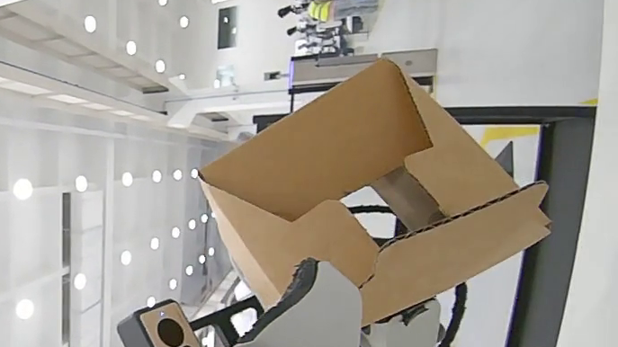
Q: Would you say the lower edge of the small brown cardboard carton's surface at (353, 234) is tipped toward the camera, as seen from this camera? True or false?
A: true
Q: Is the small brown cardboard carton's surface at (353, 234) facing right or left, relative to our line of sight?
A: right
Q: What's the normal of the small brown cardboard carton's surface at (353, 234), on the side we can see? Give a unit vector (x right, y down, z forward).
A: [0.12, -0.35, -0.93]
